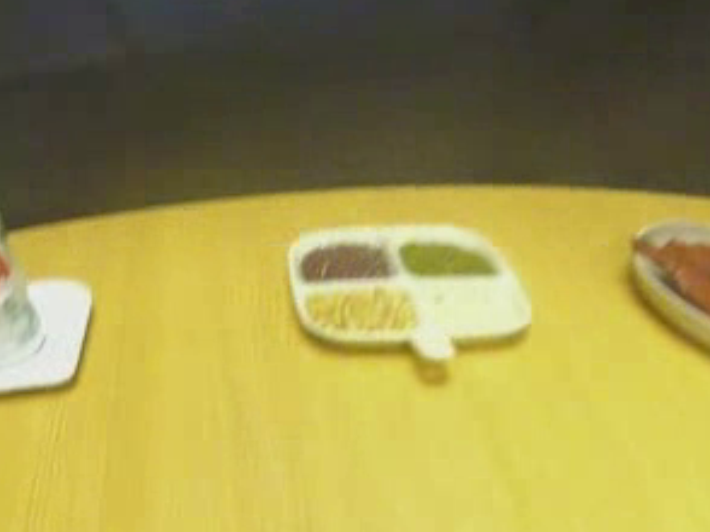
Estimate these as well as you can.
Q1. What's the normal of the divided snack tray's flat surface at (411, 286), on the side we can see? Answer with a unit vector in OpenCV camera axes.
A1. x=-0.03, y=-0.88, z=-0.48

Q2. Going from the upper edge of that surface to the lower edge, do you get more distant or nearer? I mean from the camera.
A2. Nearer.

